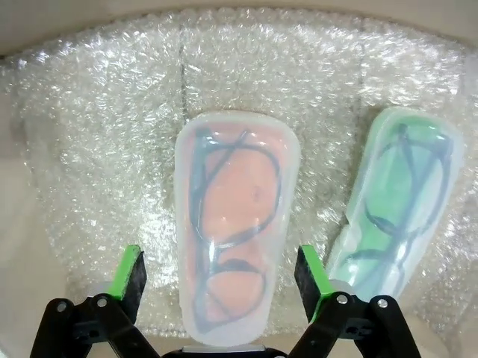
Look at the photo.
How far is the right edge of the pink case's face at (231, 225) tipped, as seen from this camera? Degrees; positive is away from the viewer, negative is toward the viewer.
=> -3
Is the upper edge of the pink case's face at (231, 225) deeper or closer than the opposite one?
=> closer
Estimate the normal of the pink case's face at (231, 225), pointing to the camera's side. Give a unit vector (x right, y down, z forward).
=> (-0.02, 0.37, -0.93)
